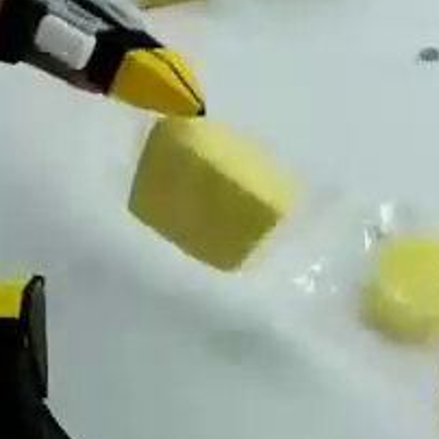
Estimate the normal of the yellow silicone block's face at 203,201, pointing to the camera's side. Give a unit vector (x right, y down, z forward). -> x=-0.34, y=0.51, z=-0.79
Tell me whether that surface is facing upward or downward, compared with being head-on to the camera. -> Down
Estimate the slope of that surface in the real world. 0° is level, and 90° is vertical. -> 72°
